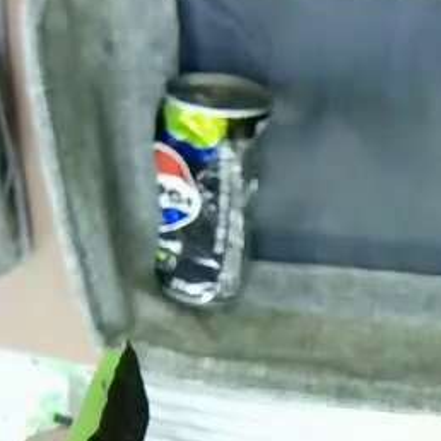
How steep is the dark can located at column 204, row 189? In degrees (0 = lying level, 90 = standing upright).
6°.
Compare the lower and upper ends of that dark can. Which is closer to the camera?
The upper end.
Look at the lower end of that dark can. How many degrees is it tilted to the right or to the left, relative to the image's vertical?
4° to the left.
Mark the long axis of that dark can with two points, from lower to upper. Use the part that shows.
column 197, row 305 and column 214, row 73
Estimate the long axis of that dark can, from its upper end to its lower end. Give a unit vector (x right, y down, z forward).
[-0.07, 0.79, 0.60]
